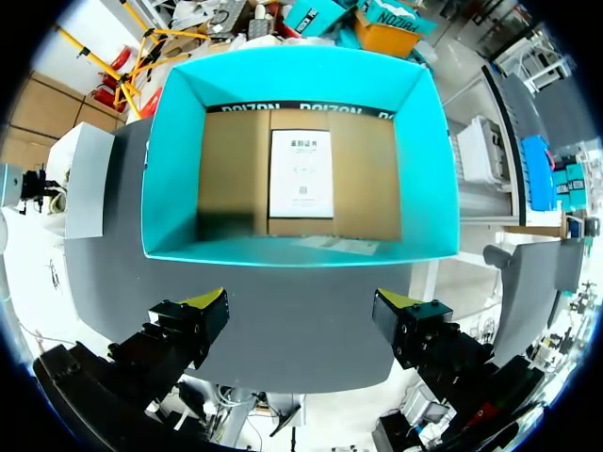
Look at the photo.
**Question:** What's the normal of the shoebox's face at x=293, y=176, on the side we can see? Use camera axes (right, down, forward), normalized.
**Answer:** x=0.01, y=0.03, z=-1.00

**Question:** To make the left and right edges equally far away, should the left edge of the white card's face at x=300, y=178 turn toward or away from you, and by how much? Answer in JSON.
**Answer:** {"turn": "none", "degrees": 0}

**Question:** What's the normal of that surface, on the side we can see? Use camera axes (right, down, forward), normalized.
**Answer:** x=0.01, y=0.02, z=-1.00

